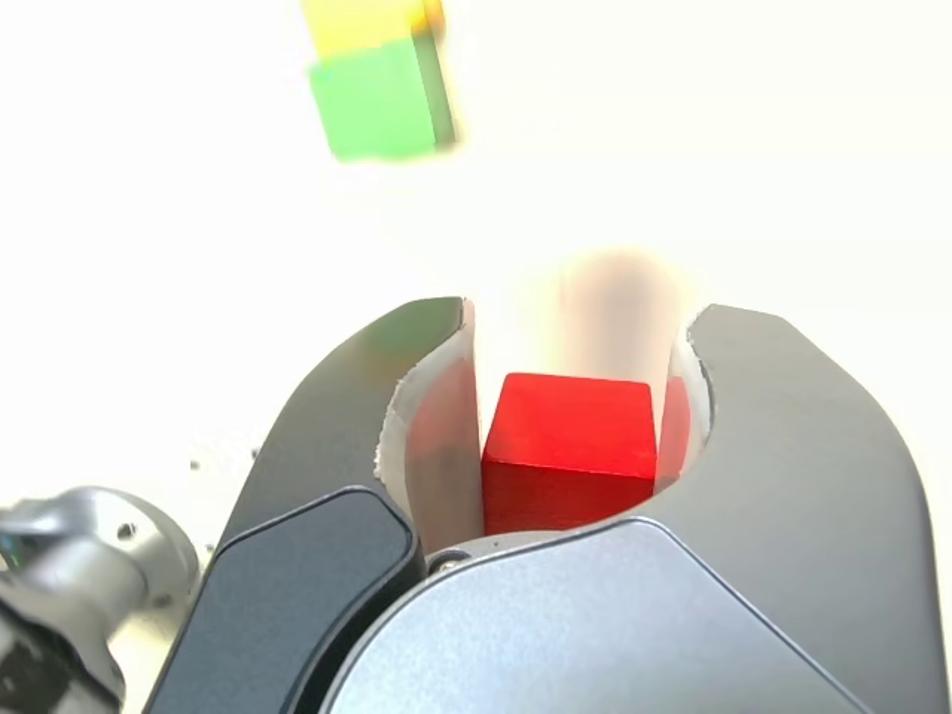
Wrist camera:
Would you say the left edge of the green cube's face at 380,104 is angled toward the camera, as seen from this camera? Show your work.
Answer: Normal (right, down, forward): [-0.12, 0.50, -0.86]
Result: Nope
